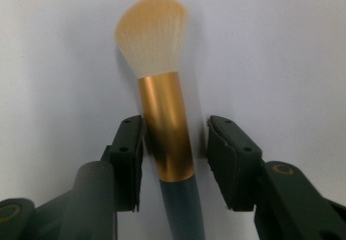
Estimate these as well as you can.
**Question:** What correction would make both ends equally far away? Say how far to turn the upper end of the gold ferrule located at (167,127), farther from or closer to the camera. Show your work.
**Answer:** Ends: upper (157,75); lower (178,181)
Axis, lower to upper (right, down, forward): x=-0.19, y=-0.97, z=-0.15
Result: Turn it 11° farther from the camera

